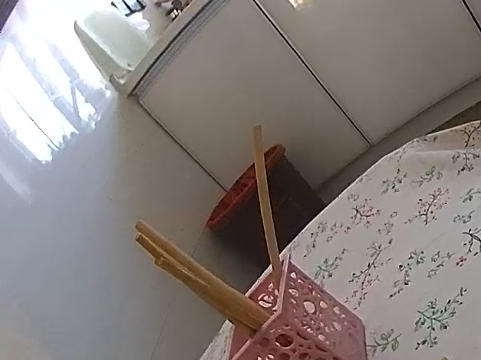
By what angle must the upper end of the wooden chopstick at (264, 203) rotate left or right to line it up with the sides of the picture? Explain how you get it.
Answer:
Ends: upper (256, 125); lower (279, 281)
Result: Turn it right by 9°
